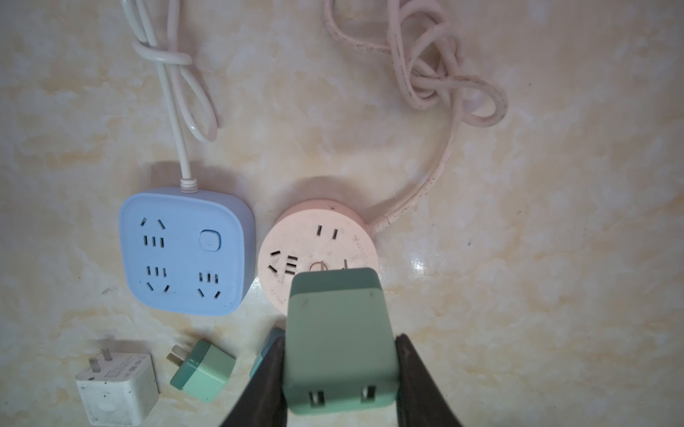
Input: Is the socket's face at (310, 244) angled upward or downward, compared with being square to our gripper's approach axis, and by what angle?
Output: Up by 10 deg
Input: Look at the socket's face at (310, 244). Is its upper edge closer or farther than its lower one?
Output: Closer
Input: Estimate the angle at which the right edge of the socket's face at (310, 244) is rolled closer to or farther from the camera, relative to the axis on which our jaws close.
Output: 0 deg
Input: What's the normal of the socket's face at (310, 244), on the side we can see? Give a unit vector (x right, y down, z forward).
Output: x=0.01, y=0.29, z=-0.96
